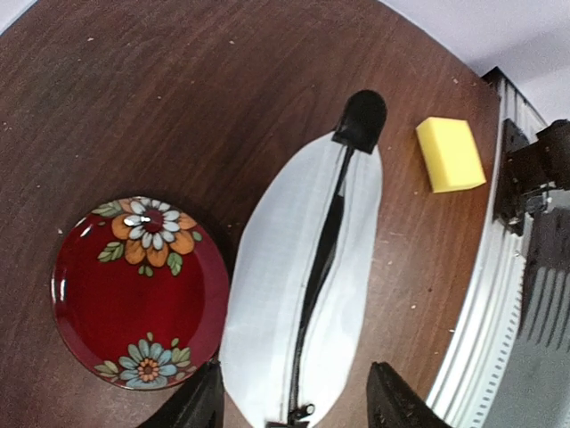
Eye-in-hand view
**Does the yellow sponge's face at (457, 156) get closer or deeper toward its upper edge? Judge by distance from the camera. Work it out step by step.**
Normal (right, down, forward): [0.20, -0.20, -0.96]
Result: deeper

